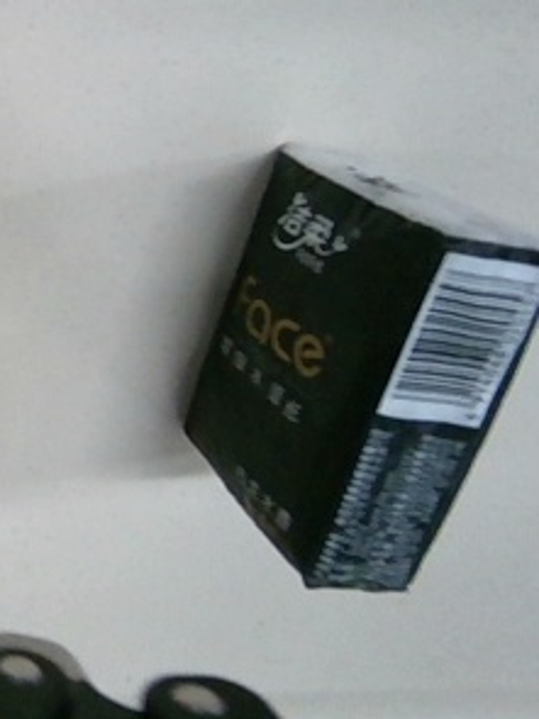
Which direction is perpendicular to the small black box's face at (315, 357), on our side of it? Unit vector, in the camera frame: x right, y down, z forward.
x=-0.84, y=-0.09, z=-0.54

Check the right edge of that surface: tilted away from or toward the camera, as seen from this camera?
toward

